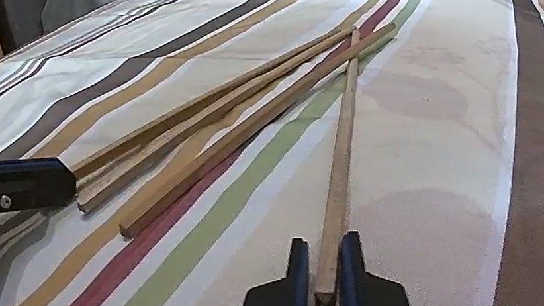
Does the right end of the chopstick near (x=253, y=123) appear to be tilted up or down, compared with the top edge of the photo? Up
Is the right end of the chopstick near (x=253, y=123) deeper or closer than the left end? Deeper
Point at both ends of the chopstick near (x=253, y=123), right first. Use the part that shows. (x=394, y=22) and (x=119, y=230)
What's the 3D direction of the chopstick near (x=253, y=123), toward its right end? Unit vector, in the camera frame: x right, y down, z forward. [0.60, -0.52, 0.61]
